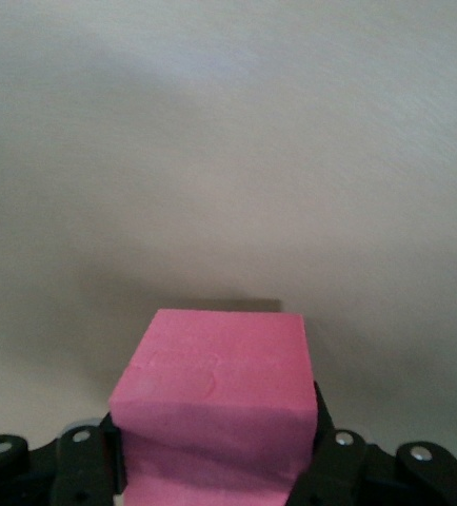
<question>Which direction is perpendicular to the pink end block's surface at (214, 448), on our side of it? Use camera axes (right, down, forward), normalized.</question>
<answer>x=-0.08, y=0.31, z=-0.95</answer>
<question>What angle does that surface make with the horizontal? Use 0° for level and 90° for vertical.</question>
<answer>1°</answer>
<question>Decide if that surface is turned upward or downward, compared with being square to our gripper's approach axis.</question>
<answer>down</answer>
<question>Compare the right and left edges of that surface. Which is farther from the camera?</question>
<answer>left</answer>
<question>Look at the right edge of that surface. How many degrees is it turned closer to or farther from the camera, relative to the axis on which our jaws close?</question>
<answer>closer by 2°</answer>
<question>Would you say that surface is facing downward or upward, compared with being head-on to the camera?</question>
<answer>down</answer>
